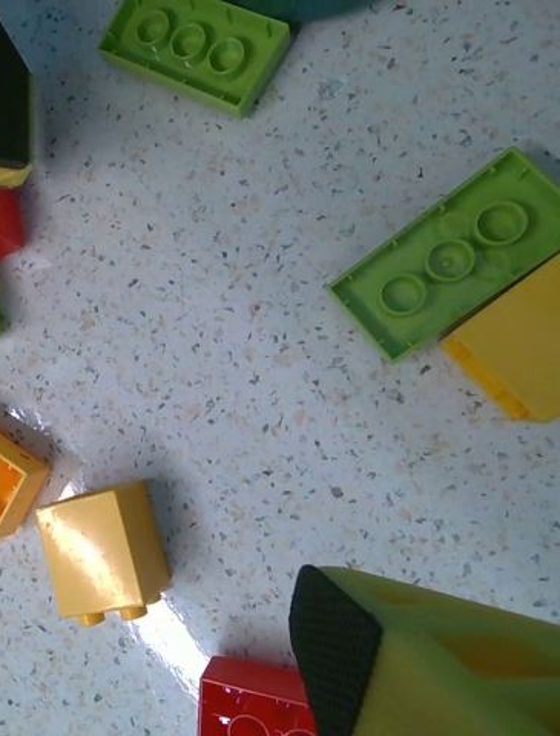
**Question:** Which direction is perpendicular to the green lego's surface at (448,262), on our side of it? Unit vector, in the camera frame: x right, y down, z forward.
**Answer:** (-0.09, -0.06, -0.99)

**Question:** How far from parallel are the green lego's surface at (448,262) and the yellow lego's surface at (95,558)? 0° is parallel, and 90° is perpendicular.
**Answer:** 1°

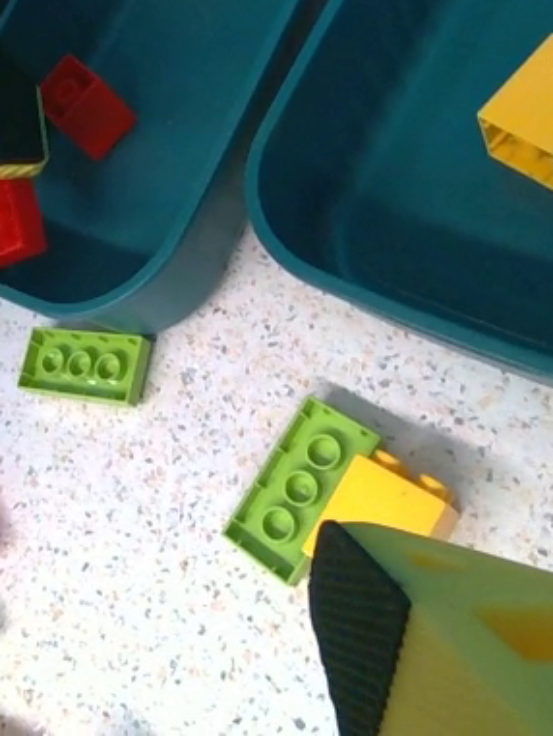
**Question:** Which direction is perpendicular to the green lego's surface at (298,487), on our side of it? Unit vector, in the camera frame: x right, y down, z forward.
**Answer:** (-0.37, -0.28, -0.89)

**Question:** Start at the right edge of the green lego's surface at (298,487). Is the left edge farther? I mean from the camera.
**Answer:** yes

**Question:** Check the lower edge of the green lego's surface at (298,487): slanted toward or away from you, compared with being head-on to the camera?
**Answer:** toward me

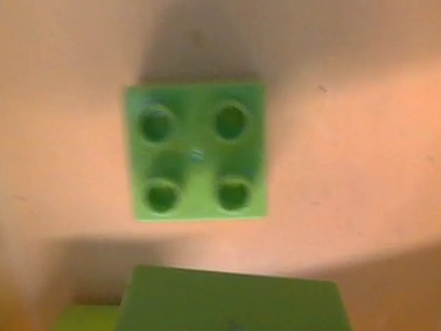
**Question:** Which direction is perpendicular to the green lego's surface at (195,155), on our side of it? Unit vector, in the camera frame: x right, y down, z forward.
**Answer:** (-0.04, 0.20, -0.98)

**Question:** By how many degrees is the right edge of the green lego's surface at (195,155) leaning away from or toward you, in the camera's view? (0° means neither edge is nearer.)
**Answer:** 5° toward me

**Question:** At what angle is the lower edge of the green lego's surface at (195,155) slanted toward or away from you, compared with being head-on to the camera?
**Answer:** 11° away from me

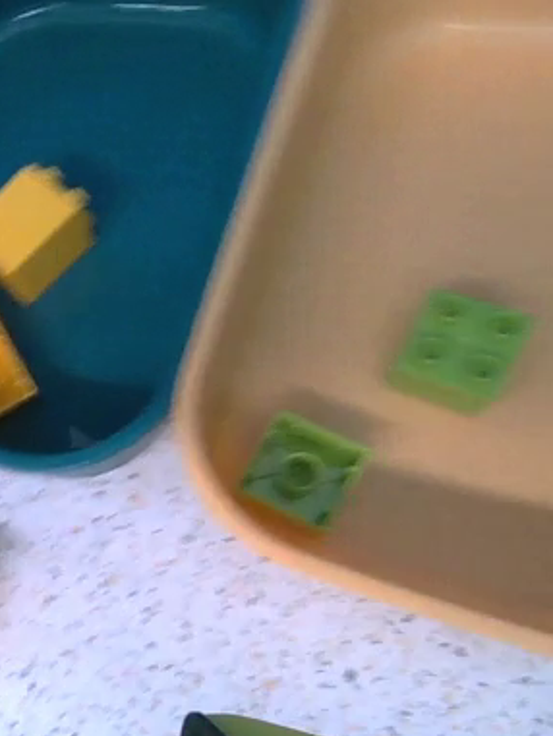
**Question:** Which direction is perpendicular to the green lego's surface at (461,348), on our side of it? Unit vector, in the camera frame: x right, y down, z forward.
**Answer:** (0.06, -0.36, -0.93)

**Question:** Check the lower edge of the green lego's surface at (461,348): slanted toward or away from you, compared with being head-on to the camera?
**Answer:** toward me

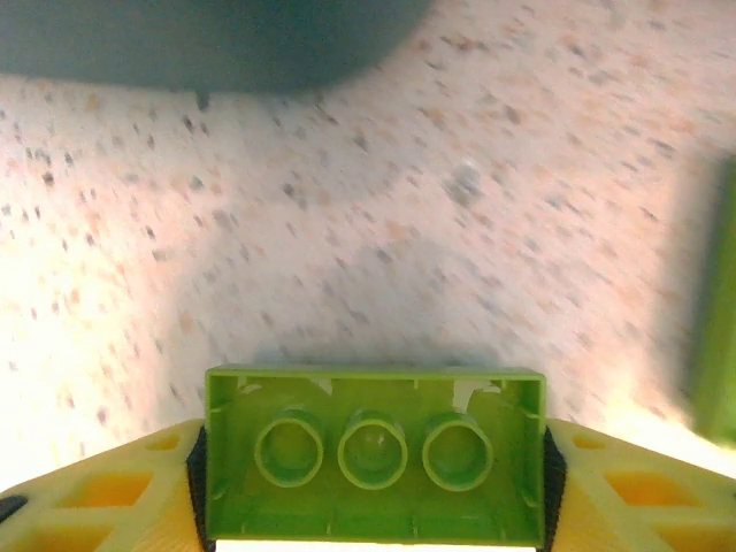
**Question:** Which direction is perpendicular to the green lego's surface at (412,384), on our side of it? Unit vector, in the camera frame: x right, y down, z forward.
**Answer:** (-0.04, -0.09, -0.99)

